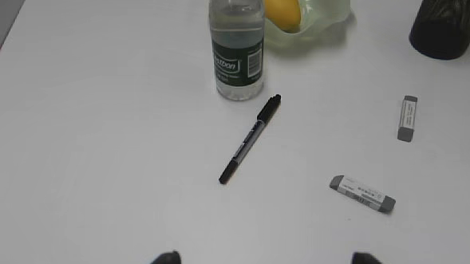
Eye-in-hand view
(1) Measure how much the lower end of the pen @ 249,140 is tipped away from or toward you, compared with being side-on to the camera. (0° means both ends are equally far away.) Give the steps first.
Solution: Ends: lower 221,183; upper 279,95
Axis, upper to lower (right, down, forward): [-0.48, 0.68, -0.55]
Result: Toward by 35°
